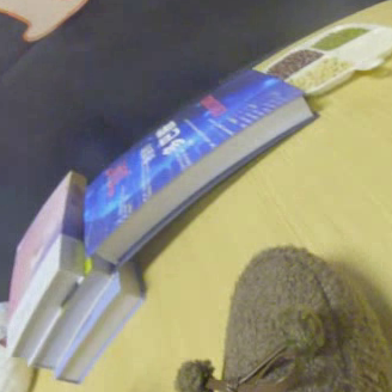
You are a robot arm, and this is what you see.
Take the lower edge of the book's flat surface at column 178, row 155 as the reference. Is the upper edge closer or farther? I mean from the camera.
Farther.
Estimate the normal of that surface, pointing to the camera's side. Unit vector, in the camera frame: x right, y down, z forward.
[-0.60, -0.62, -0.50]
